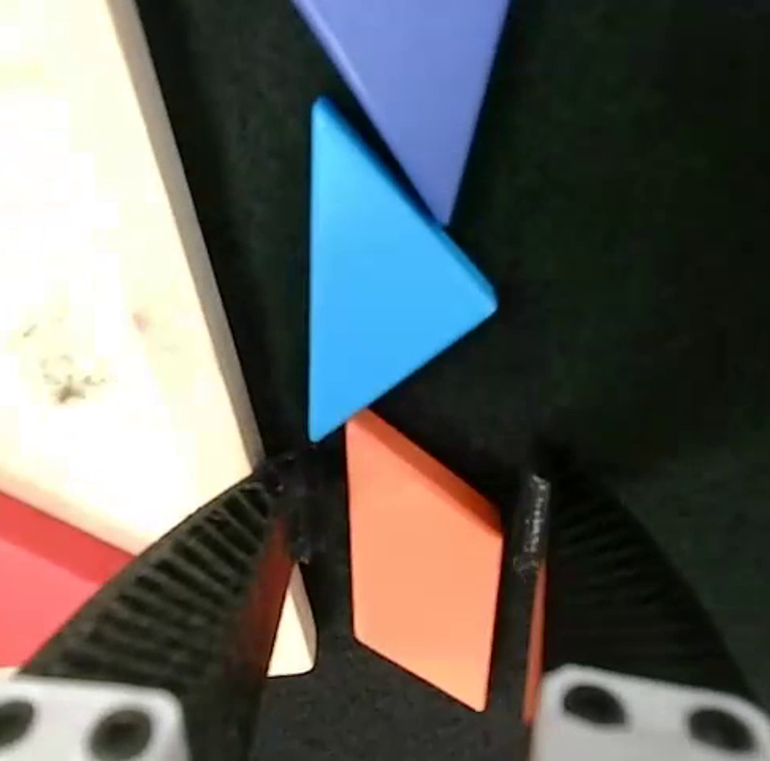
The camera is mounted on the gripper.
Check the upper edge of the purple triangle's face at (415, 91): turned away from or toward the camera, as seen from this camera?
Toward.
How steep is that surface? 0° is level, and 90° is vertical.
2 degrees.
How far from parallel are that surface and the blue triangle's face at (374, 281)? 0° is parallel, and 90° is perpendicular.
5 degrees.
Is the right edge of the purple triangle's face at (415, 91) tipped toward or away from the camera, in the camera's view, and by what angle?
Away by 3 degrees.
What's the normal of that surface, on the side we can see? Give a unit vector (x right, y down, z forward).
(0.02, 0.55, -0.83)
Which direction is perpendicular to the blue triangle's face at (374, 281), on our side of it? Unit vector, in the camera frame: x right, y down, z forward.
(-0.07, 0.54, -0.84)
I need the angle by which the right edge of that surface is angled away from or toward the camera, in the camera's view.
Toward by 5 degrees.
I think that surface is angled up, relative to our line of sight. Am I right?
No.
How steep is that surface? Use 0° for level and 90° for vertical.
5 degrees.
